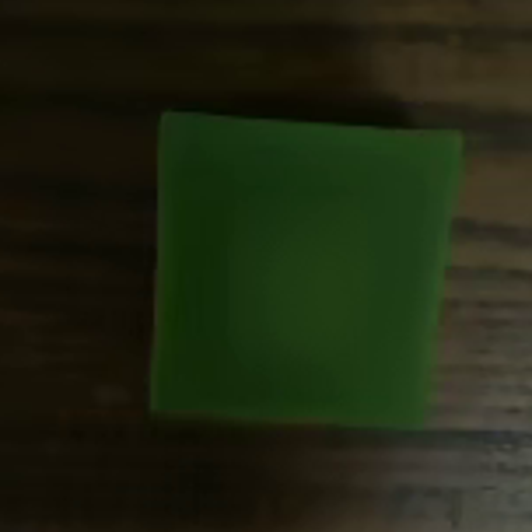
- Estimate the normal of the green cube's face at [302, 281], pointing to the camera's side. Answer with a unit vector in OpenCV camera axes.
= x=0.01, y=0.08, z=-1.00
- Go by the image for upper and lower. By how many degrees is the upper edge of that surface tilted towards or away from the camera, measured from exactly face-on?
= 5° towards the camera
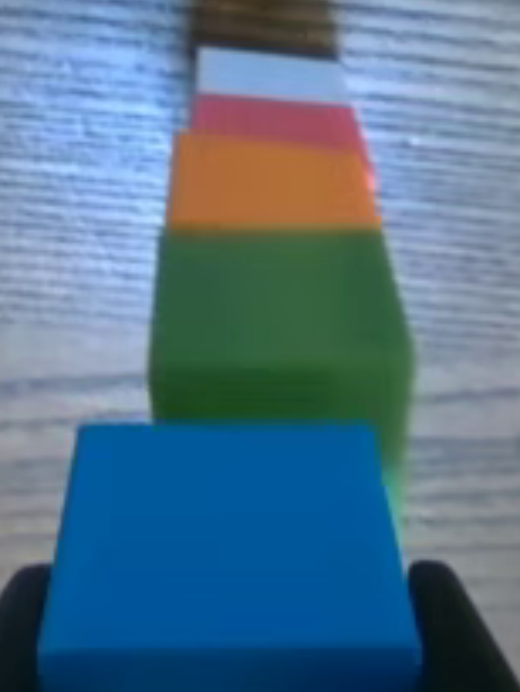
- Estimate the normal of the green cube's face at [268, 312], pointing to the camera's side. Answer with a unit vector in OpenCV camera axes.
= x=0.02, y=-0.75, z=-0.66
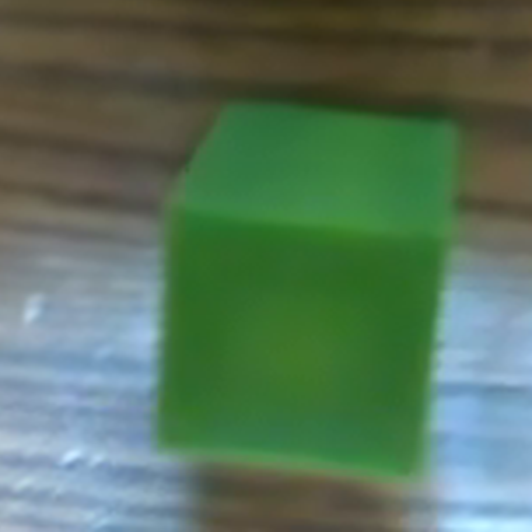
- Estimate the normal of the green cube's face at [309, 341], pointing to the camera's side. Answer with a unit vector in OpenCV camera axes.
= x=-0.20, y=0.42, z=-0.89
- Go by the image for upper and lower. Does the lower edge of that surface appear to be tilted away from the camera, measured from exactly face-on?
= Yes
